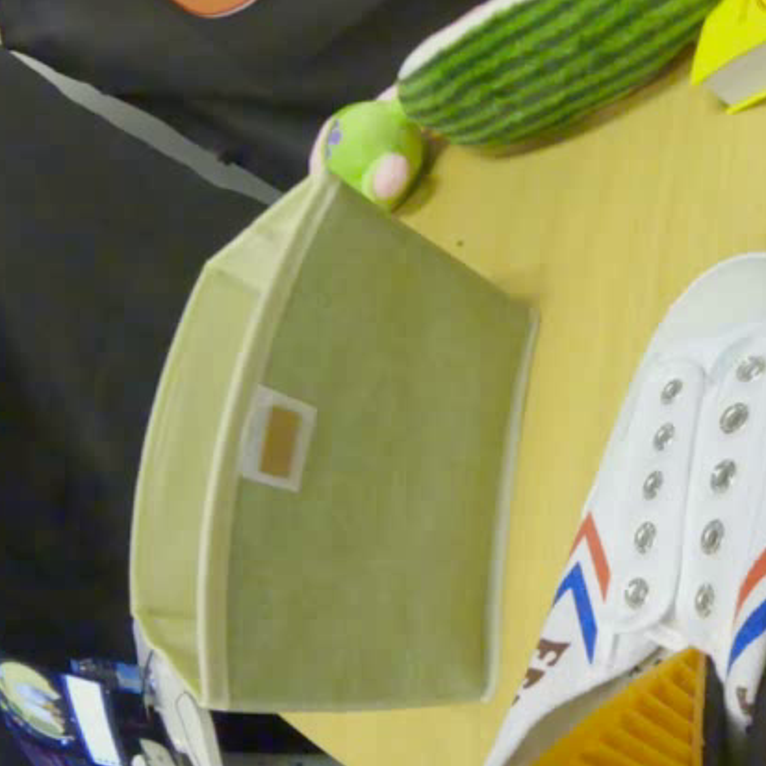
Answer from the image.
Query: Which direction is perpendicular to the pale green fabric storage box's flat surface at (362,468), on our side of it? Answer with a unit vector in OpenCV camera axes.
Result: x=0.58, y=-0.10, z=-0.81
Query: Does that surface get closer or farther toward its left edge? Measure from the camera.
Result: Closer.
